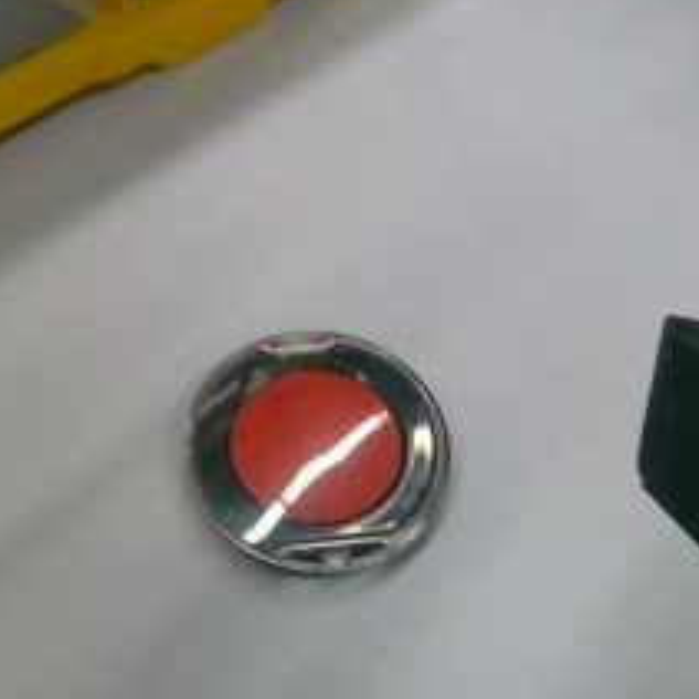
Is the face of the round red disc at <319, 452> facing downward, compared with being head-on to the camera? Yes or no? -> No
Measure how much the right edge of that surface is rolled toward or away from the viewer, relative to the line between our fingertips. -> 4° toward
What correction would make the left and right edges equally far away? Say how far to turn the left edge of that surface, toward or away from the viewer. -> Turn it 4° away from the viewer
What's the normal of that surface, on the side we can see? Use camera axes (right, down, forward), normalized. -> (0.09, -0.55, -0.83)
